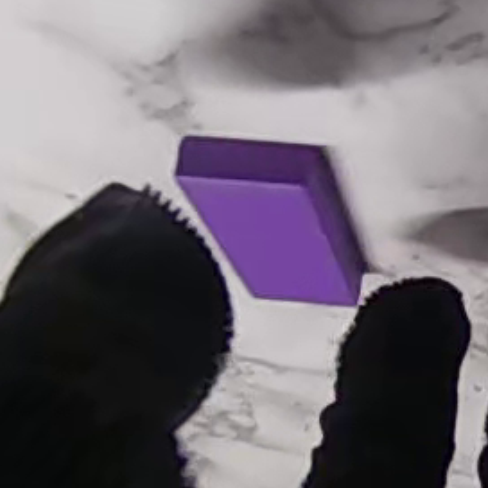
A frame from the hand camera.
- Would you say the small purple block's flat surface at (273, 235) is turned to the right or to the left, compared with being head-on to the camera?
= to the left
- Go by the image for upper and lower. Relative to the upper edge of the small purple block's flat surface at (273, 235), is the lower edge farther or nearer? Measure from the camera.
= farther
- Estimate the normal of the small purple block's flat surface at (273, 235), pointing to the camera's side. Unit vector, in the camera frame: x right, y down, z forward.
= (-0.25, 0.88, -0.41)
